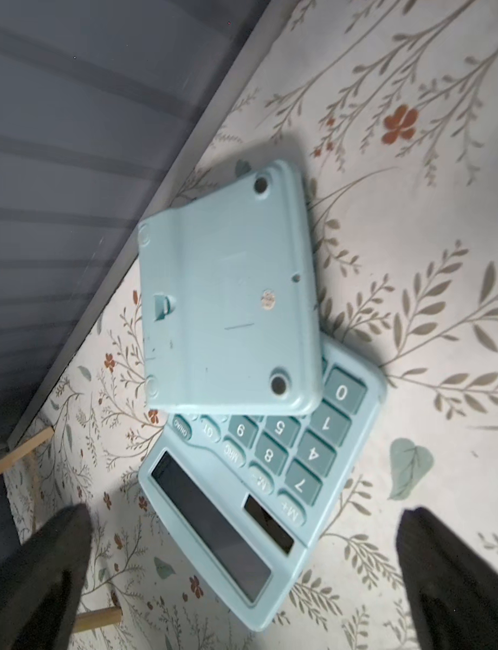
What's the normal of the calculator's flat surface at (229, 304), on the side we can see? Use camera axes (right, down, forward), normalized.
[-0.53, -0.05, -0.85]
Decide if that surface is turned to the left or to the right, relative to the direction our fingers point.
To the left
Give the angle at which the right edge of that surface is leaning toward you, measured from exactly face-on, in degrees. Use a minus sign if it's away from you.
35
